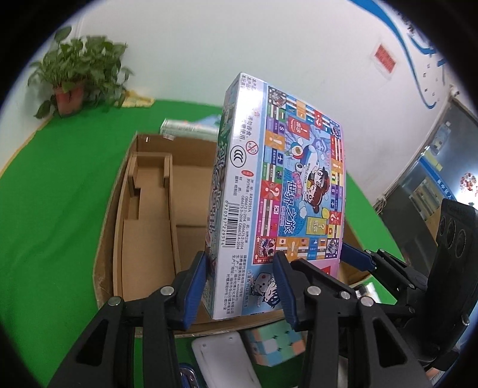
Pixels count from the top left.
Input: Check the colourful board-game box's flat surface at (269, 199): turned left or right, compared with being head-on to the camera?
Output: Right.
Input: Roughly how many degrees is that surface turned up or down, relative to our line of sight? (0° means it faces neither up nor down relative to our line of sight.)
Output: Up by 3 degrees.
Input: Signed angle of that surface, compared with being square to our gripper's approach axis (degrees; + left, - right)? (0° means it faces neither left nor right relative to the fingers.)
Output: -25
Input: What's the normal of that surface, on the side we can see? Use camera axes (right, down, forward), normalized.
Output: [0.41, -0.08, -0.91]
